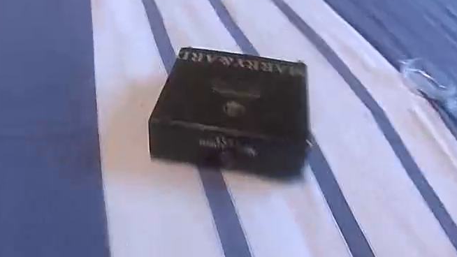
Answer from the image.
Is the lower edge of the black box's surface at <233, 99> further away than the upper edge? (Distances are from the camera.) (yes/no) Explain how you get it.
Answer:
Normal (right, down, forward): (0.07, -0.82, -0.57)
Result: No
